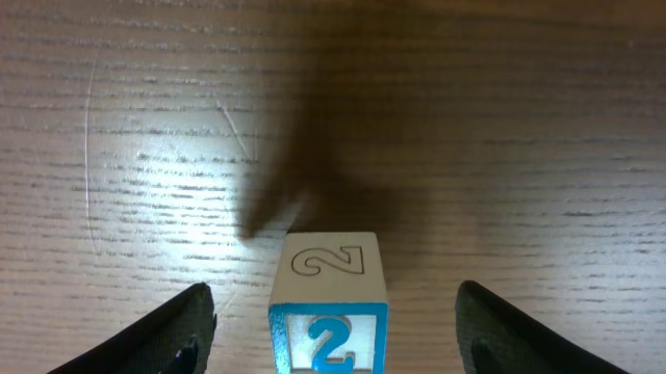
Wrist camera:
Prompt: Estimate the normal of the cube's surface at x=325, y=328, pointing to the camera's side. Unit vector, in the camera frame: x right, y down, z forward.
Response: x=0.01, y=0.46, z=-0.89

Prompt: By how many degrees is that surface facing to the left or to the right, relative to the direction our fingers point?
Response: 0 degrees

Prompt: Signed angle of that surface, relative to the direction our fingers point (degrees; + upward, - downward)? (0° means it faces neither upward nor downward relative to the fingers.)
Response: -3

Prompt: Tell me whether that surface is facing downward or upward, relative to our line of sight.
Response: downward

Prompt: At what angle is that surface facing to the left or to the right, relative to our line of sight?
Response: 1 degree to the left

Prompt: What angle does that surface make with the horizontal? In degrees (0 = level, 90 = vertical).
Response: 2 degrees

